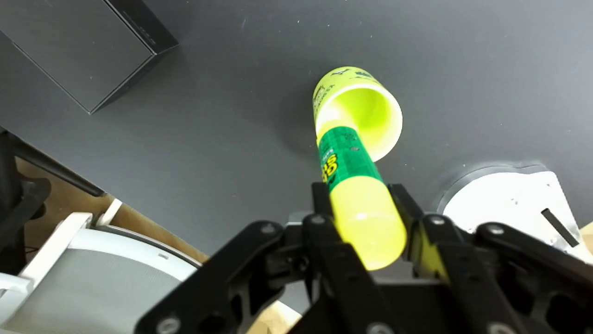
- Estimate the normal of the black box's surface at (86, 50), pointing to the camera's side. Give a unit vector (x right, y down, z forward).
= (0.02, 0.46, -0.89)
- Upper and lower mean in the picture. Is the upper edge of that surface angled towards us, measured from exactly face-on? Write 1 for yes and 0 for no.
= 1
